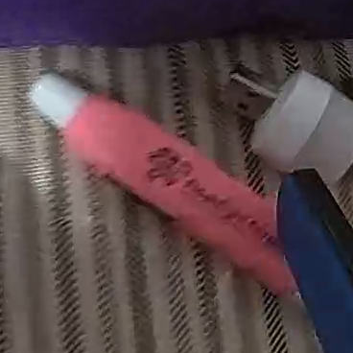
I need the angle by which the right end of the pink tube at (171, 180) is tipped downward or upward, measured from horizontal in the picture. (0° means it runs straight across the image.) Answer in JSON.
{"direction": "down", "degrees": 36}

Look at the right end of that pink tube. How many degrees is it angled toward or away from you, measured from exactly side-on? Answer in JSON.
{"direction": "away", "degrees": 3}

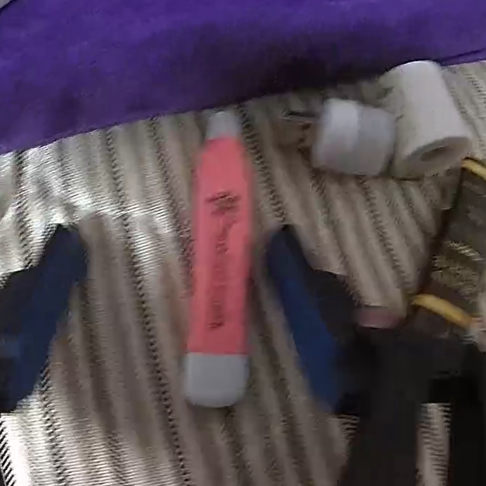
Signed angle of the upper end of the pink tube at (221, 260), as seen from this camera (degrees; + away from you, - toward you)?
14

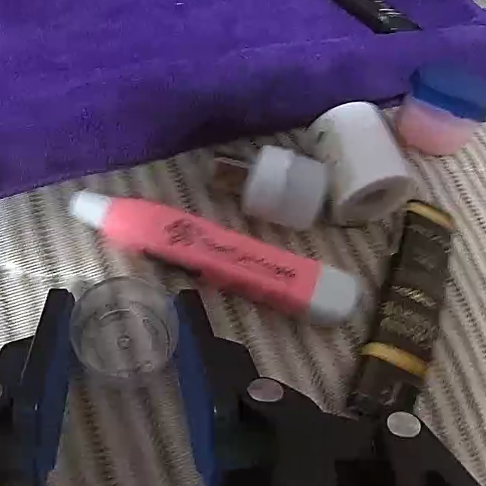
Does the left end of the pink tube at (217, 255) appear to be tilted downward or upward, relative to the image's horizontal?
up

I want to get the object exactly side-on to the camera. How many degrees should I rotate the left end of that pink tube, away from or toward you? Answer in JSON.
{"turn": "none", "degrees": 0}

